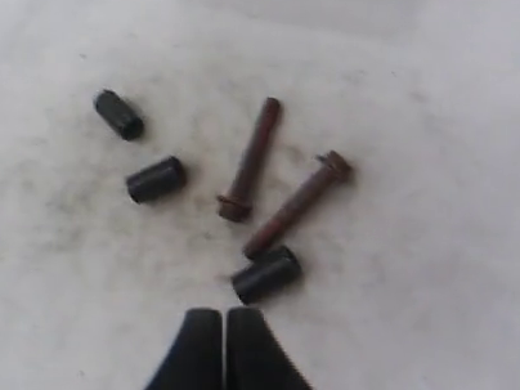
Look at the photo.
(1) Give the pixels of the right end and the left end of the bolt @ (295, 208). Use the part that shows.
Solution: (344, 159) and (246, 257)
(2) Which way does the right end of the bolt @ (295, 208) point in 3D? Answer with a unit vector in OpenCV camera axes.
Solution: x=0.69, y=-0.70, z=-0.17
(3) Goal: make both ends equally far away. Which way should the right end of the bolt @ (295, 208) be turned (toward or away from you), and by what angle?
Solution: turn it away from me by 9 deg
